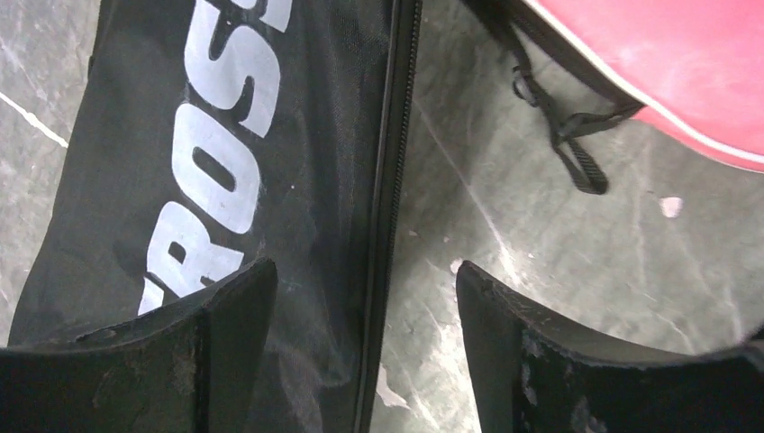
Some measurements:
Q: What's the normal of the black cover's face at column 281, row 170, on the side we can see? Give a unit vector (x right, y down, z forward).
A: [-0.36, 0.20, -0.91]
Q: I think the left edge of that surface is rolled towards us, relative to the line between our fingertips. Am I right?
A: No
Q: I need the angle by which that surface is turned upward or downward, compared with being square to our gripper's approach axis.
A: Upward by 38°
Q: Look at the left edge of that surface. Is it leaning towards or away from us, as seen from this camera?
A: Away from us
